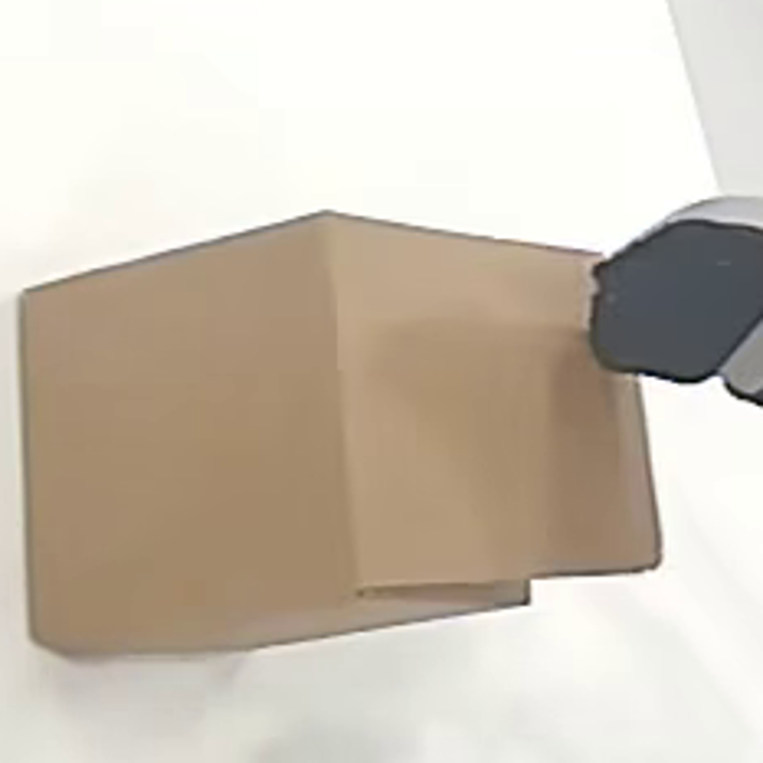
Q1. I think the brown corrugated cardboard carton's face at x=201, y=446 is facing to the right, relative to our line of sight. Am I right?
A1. No.

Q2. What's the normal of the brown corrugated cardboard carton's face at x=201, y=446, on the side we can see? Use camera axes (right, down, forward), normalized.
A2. x=-0.59, y=-0.06, z=-0.81

